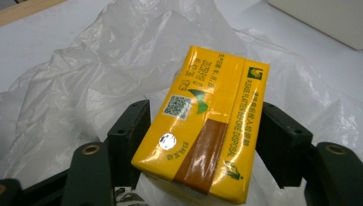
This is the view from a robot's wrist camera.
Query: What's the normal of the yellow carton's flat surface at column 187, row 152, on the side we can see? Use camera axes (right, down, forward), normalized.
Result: [-0.02, -0.53, -0.85]
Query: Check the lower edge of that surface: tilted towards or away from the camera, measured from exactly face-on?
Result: Towards.
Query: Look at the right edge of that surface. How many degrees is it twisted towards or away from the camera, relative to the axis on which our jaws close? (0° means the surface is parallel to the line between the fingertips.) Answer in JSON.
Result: {"direction": "towards", "degrees": 1}
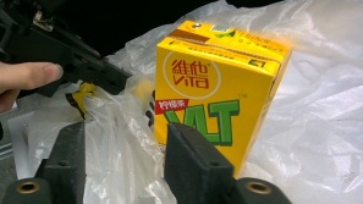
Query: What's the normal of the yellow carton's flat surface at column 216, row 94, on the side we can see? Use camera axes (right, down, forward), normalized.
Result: [-0.43, 0.53, -0.73]
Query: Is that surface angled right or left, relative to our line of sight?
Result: Left.
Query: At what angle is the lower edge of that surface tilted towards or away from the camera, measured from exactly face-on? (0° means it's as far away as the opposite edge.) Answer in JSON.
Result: {"direction": "away", "degrees": 33}
